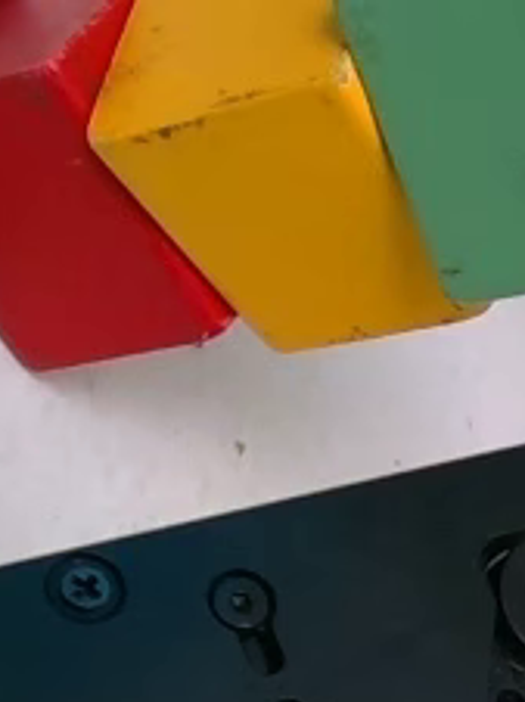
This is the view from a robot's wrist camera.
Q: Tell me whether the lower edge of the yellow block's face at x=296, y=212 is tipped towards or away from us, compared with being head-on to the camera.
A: away
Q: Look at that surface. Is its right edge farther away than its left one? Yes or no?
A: no
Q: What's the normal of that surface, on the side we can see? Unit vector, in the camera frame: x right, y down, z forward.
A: x=-0.36, y=0.72, z=-0.60
